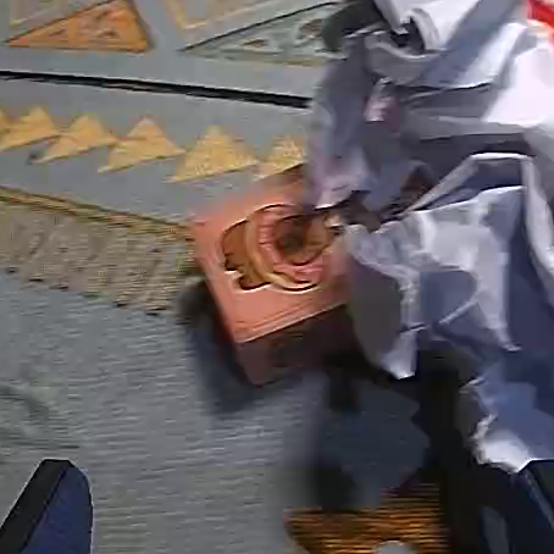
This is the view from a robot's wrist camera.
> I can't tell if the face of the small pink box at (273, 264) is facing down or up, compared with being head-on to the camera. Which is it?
Up.
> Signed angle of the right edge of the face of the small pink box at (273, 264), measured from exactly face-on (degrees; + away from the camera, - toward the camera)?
-16
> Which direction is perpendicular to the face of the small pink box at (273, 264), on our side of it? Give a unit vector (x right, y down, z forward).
(-0.21, -0.61, -0.76)
